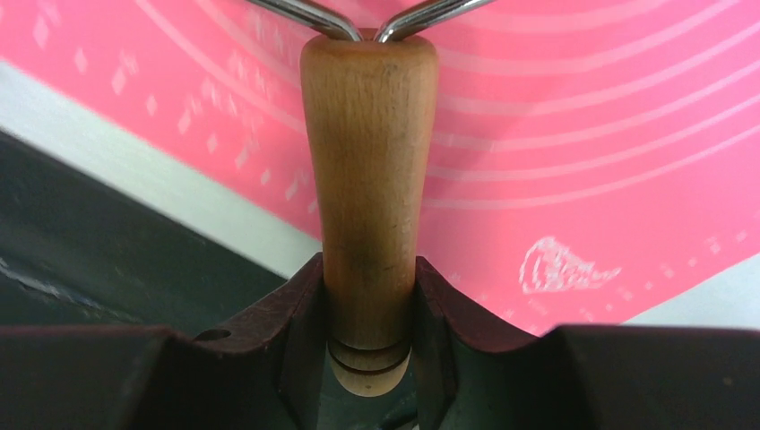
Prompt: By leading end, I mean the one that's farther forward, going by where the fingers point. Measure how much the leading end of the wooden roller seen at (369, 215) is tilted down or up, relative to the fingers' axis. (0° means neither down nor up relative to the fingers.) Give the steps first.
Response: Ends: upper (372, 36); lower (367, 396)
Axis, lower to upper (right, down, forward): [0.02, -0.85, -0.52]
Fingers: [-0.01, -0.77, 0.64]
Result: up by 71°

